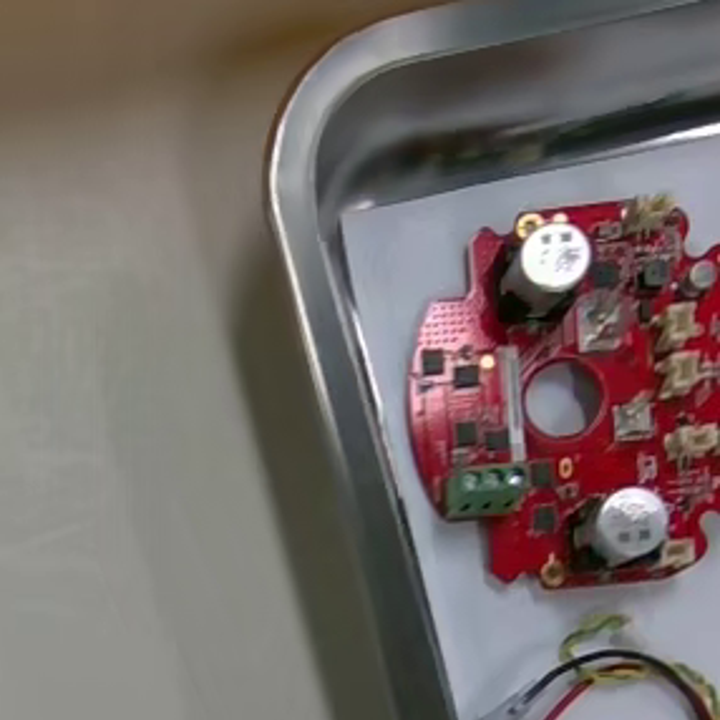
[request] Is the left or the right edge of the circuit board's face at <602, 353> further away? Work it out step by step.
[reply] Normal (right, down, forward): (0.23, -0.34, -0.91)
Result: the right edge
